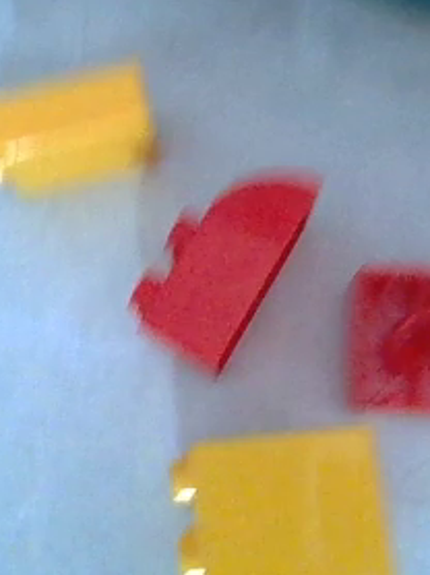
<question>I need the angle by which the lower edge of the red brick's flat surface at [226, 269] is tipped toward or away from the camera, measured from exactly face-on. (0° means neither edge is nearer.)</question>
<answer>13° toward</answer>
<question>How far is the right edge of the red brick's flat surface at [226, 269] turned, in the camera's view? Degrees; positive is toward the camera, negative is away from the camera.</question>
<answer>0</answer>
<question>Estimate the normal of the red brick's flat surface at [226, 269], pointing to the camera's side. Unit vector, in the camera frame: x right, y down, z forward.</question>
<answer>x=-0.02, y=-0.20, z=-0.98</answer>
